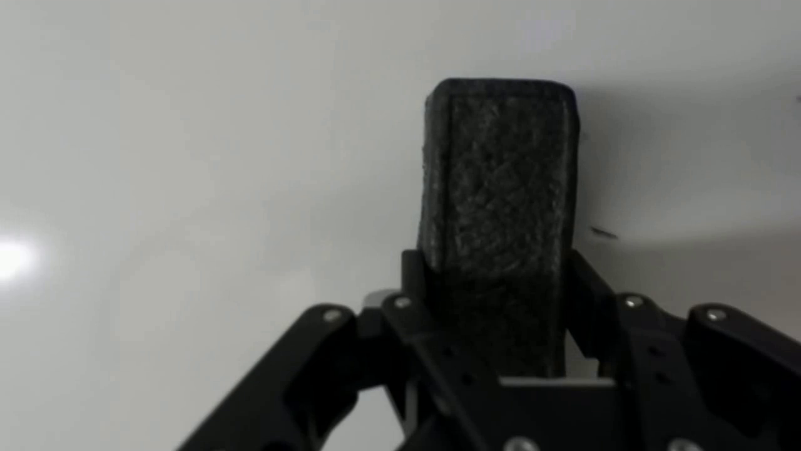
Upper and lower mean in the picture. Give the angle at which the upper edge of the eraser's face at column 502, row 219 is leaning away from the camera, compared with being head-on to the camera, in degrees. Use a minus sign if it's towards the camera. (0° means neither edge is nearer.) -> -3
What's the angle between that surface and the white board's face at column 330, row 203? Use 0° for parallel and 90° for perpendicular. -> 2°.
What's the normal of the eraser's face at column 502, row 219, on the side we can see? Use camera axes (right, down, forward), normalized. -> (-0.04, 0.06, -1.00)
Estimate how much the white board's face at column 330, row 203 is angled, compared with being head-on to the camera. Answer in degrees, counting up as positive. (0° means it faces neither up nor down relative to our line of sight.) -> -2
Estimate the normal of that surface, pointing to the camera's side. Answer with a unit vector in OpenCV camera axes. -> (-0.01, 0.08, -1.00)
